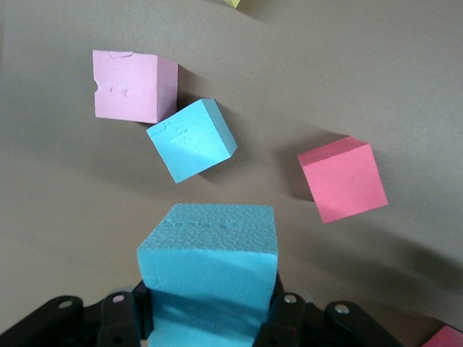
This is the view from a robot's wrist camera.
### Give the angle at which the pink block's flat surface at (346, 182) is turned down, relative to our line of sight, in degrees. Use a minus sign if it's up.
16

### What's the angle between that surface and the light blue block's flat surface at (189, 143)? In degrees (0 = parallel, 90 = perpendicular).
1°.

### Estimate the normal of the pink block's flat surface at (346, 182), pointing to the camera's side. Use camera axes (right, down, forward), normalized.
[-0.16, 0.24, -0.96]

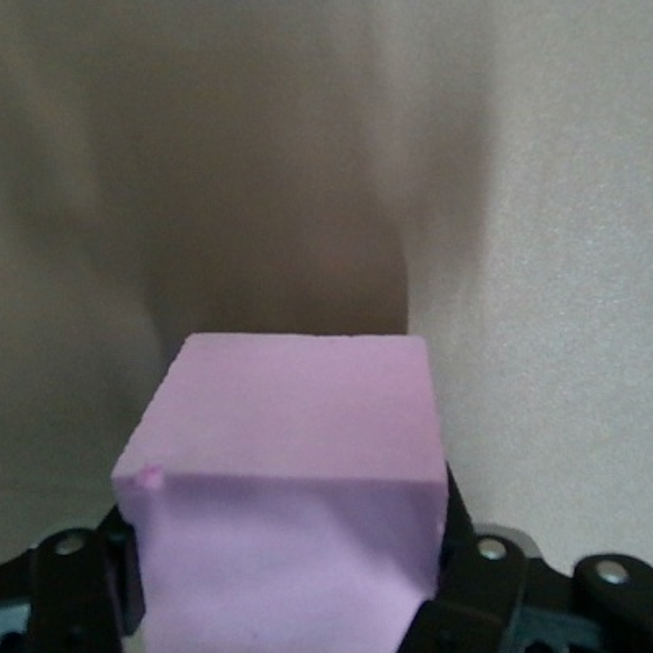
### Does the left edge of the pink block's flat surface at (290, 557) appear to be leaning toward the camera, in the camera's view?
No.

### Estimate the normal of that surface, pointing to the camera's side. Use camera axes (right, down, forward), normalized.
[-0.08, 0.41, -0.91]

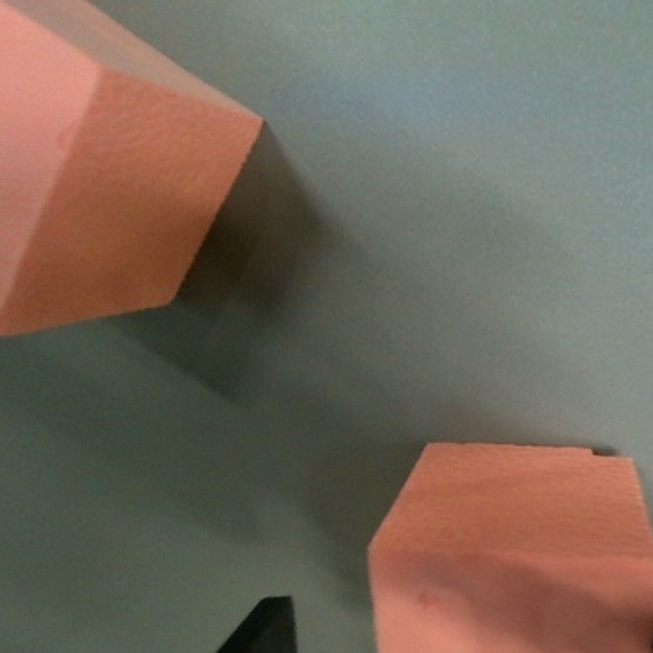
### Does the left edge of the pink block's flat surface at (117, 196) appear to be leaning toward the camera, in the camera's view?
Yes.

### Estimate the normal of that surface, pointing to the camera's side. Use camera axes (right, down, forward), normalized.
[0.81, 0.54, -0.21]

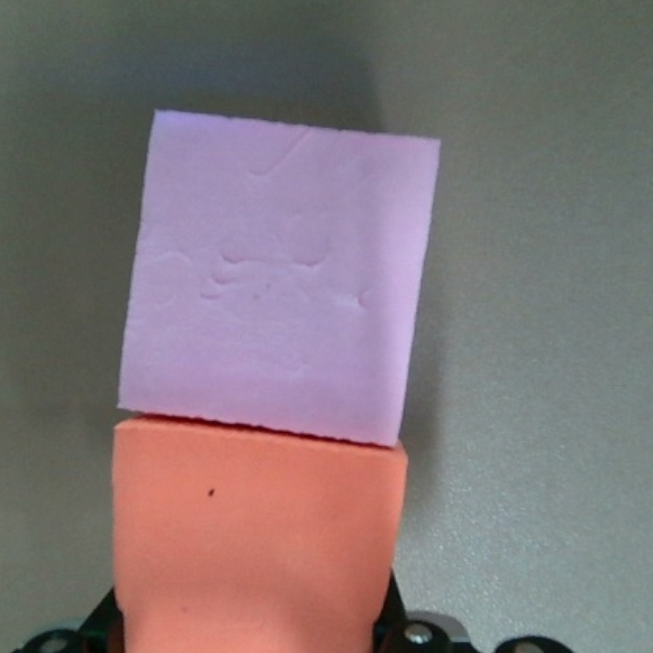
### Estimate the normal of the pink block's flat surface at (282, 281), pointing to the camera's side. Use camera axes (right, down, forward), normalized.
[-0.05, -0.05, -1.00]

